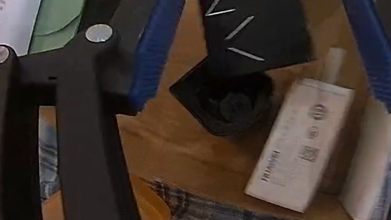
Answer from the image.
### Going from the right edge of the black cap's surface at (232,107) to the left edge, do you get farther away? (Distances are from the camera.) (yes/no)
yes

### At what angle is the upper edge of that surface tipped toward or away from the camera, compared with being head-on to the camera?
0°

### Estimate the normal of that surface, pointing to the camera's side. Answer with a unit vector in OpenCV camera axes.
(-0.27, 0.00, -0.96)

